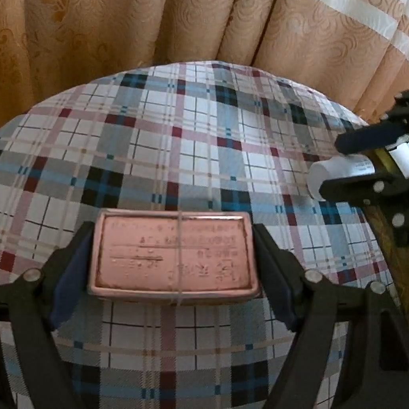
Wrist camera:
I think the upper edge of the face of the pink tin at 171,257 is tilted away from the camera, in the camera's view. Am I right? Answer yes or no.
Yes.
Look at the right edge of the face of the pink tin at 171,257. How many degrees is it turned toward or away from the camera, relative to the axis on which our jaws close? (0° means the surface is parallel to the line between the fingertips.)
2 degrees away.
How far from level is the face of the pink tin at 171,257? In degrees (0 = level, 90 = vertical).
10 degrees.
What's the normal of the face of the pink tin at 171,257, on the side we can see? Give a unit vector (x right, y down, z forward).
[0.15, -0.45, -0.88]
